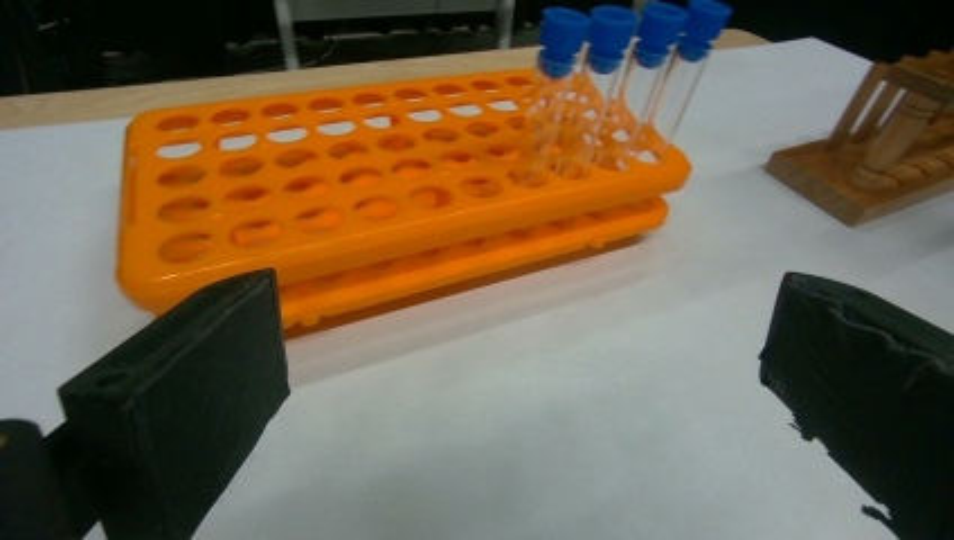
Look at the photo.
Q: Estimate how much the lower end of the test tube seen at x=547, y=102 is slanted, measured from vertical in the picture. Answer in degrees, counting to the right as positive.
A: -12
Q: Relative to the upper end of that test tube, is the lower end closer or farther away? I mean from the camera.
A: Farther away
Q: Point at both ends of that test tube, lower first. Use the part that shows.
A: x=529, y=186 and x=568, y=9
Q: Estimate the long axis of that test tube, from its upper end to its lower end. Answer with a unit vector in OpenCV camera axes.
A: [-0.09, 0.66, 0.75]
